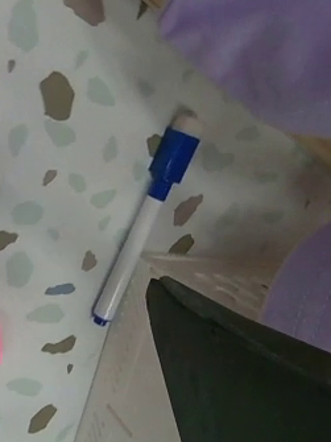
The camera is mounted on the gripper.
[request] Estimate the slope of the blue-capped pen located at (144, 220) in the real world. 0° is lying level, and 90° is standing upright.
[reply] 3°.
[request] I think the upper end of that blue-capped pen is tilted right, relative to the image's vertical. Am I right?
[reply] Yes.
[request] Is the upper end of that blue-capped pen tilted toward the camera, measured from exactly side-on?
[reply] Yes.
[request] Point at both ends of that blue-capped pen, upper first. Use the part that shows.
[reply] (193, 112) and (97, 324)
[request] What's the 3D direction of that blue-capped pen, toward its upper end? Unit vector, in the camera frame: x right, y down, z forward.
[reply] [0.40, -0.90, -0.17]
